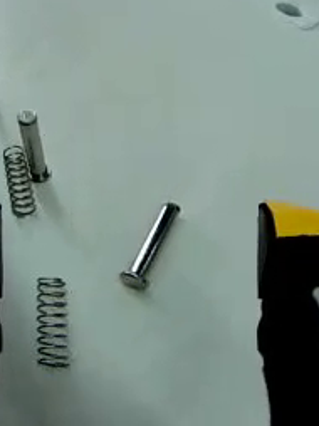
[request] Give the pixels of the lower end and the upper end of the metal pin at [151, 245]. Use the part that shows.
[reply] [129, 287] and [173, 203]
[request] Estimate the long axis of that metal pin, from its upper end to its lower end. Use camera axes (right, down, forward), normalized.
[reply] (-0.37, 0.75, -0.54)
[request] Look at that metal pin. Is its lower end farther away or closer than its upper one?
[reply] closer
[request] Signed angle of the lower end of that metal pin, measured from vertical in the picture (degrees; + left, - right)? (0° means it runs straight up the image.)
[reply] 28
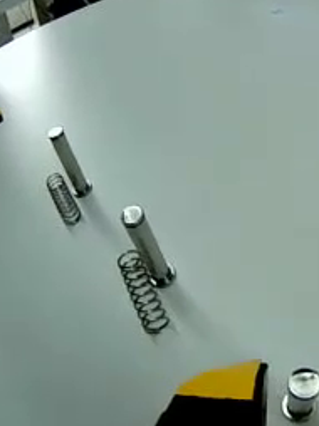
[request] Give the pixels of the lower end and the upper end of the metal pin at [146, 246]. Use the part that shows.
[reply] [167, 284] and [127, 206]
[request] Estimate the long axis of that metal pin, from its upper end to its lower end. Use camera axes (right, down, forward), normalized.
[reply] (0.25, 0.63, 0.73)
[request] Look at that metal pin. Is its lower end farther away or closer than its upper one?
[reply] farther away
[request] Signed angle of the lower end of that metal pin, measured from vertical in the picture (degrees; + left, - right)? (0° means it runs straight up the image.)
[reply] -27
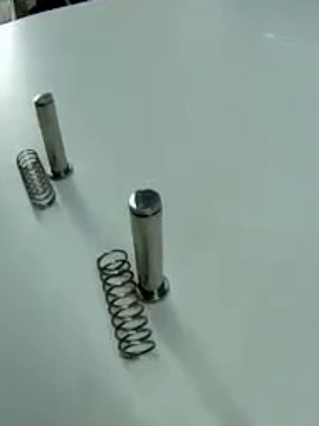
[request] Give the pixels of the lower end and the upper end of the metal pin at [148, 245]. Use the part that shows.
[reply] [152, 301] and [144, 189]
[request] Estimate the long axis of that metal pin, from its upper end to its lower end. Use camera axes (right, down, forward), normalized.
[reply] (0.02, 0.70, 0.72)
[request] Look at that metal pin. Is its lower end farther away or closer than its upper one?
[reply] farther away
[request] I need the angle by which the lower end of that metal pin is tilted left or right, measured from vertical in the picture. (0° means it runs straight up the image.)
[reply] right by 4°
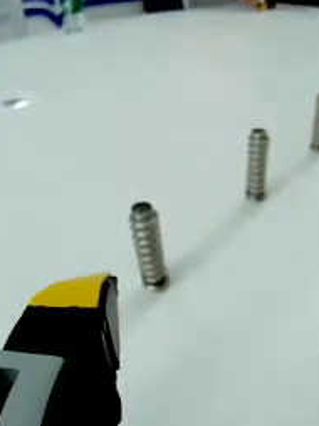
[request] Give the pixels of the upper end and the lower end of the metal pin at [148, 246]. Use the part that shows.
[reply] [141, 202] and [157, 291]
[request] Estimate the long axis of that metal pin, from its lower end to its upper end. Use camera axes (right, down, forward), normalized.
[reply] (-0.08, -0.78, -0.62)
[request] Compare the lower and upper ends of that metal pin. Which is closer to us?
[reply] upper
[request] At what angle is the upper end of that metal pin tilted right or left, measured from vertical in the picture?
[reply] left by 10°
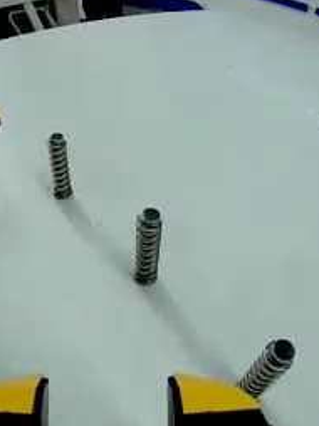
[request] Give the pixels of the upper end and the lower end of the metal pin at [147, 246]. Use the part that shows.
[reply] [150, 208] and [144, 284]
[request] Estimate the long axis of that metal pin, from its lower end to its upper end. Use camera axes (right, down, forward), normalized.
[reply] (0.07, -0.74, -0.66)
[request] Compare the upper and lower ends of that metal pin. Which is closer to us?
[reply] upper
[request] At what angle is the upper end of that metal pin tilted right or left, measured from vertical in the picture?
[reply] right by 4°
